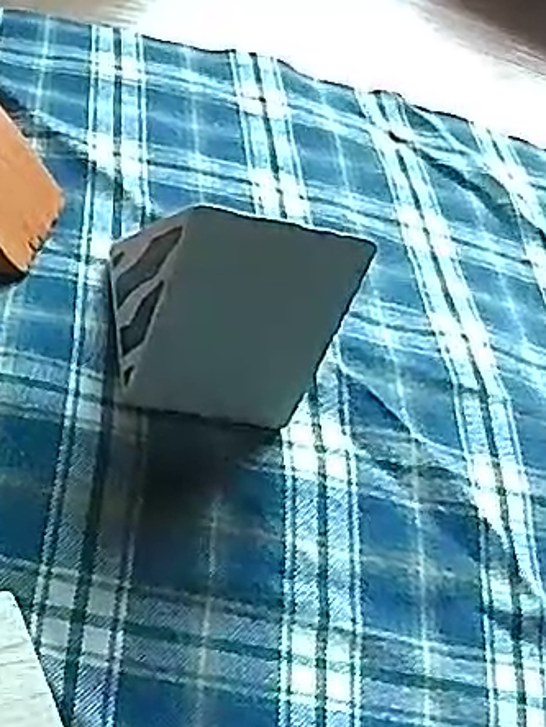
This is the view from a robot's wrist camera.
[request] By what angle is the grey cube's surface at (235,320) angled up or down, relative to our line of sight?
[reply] 43° down
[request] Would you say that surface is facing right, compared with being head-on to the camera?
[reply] Yes
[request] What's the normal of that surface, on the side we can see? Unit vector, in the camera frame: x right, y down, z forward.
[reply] x=0.14, y=0.70, z=-0.70
